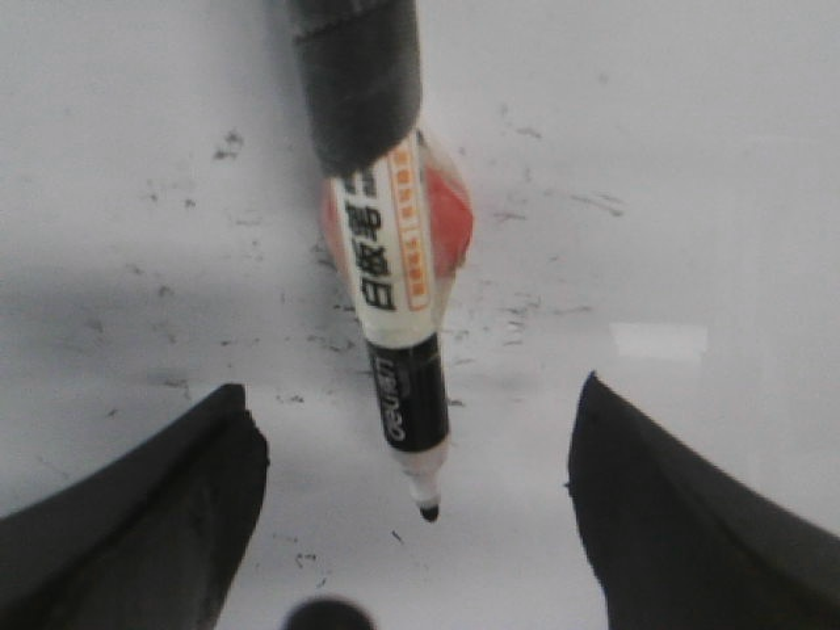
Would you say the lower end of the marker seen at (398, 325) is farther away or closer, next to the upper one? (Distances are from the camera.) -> Farther away
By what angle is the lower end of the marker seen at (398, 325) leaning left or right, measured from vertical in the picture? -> 8° right
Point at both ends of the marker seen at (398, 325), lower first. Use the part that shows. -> (427, 521) and (371, 136)
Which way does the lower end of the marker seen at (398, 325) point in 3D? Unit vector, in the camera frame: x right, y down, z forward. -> (0.10, 0.82, 0.57)
